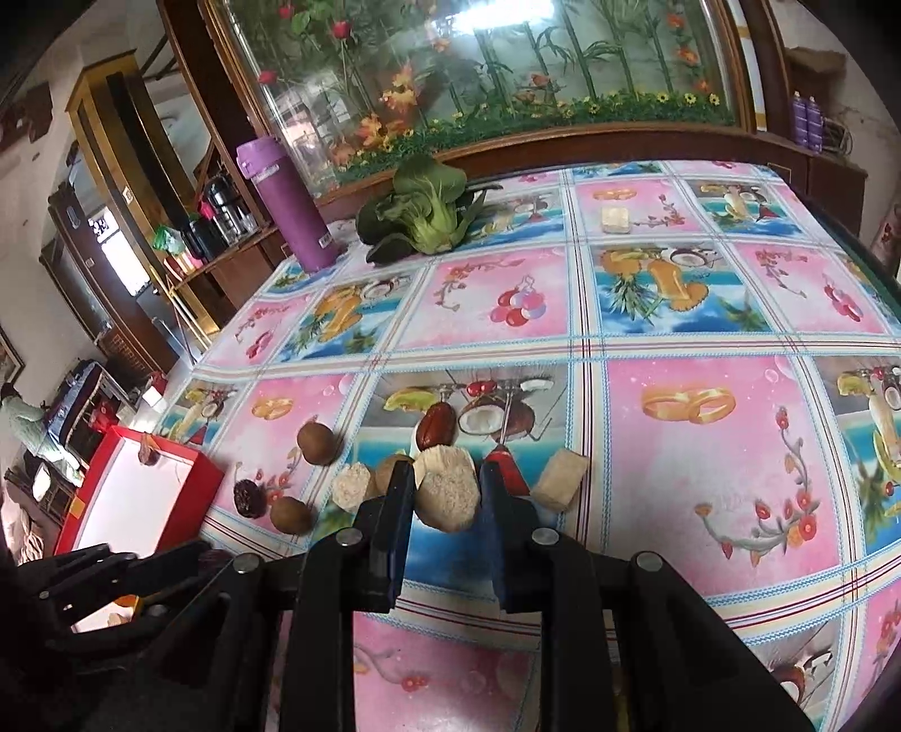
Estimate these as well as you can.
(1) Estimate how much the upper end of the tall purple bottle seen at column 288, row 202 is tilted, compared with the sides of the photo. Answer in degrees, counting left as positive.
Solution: 28
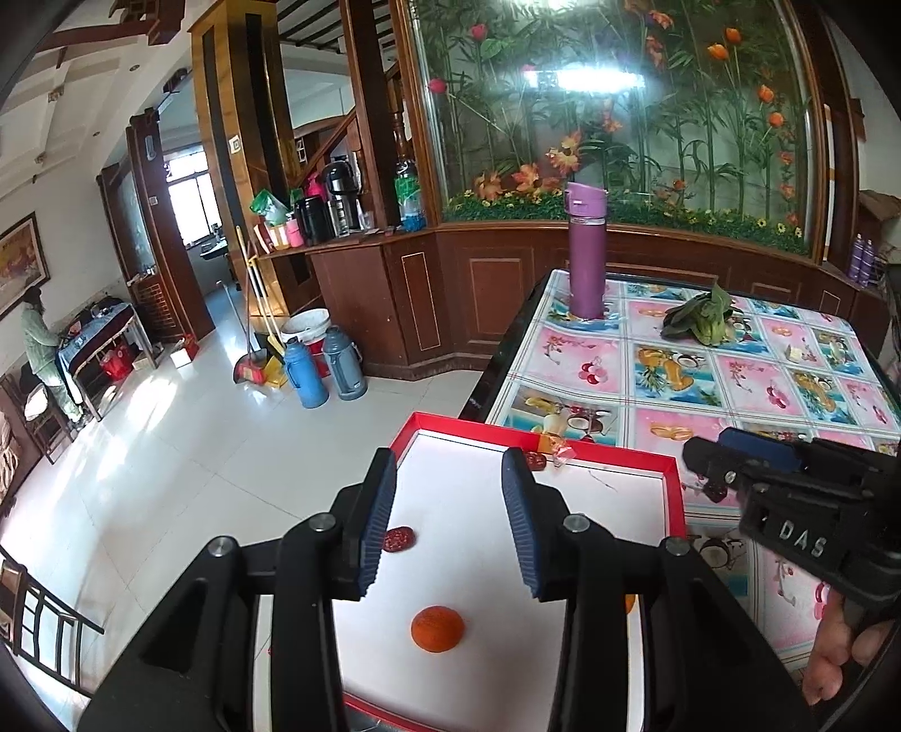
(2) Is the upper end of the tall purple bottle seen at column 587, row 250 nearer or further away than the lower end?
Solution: nearer
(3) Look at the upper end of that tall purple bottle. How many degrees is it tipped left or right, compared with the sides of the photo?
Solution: left by 2°
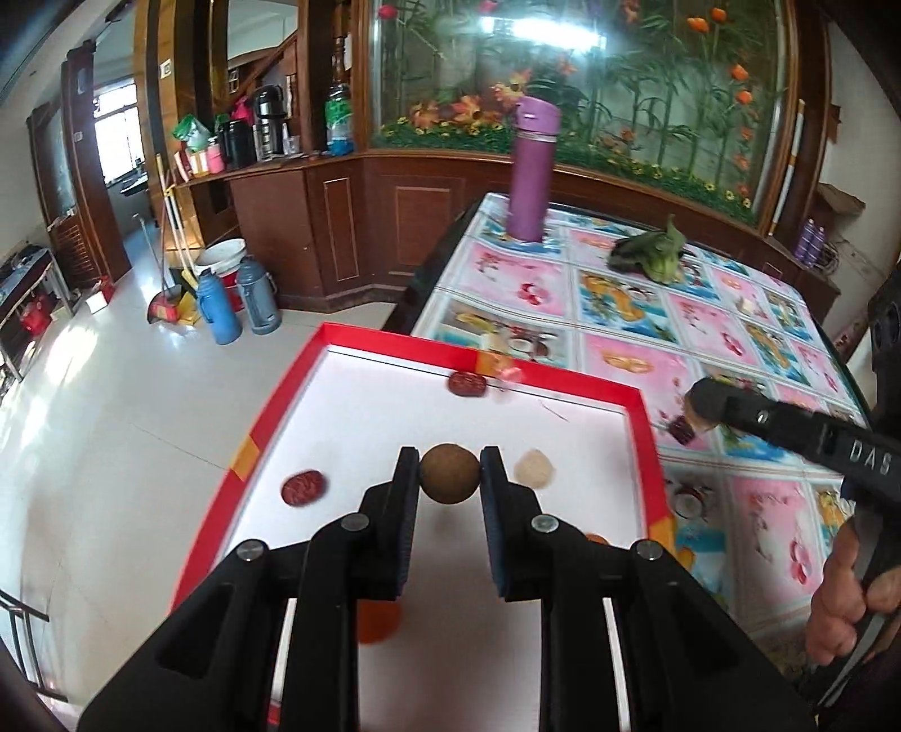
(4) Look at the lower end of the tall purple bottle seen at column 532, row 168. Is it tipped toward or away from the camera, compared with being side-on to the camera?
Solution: away
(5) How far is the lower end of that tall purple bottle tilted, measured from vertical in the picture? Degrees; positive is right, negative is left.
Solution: -6
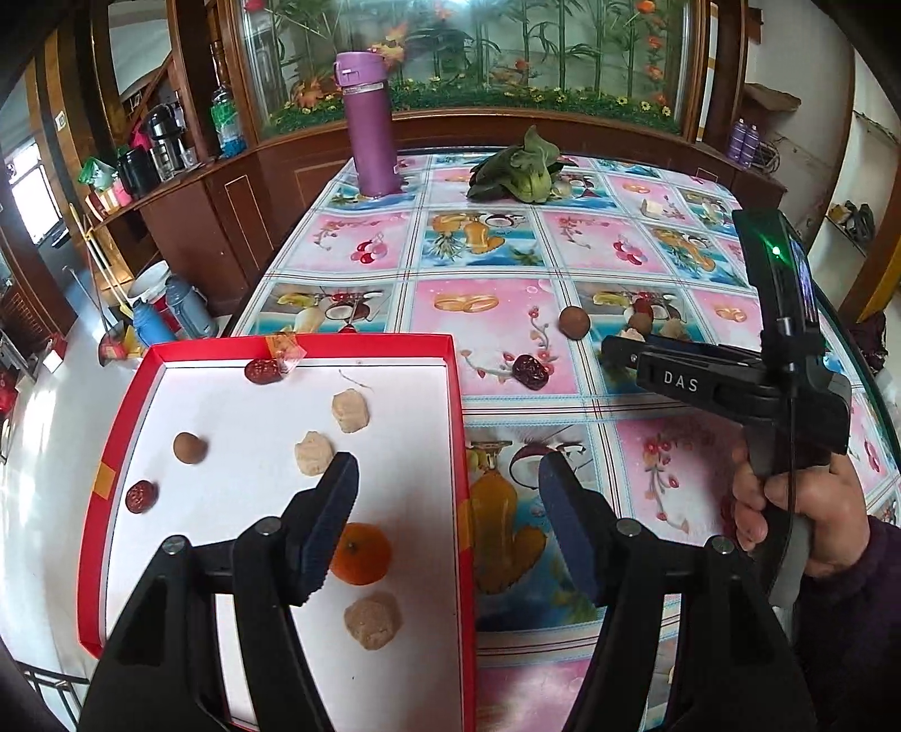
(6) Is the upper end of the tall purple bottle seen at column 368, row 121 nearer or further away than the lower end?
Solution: nearer
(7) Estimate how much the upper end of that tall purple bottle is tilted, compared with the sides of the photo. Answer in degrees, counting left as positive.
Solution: 10
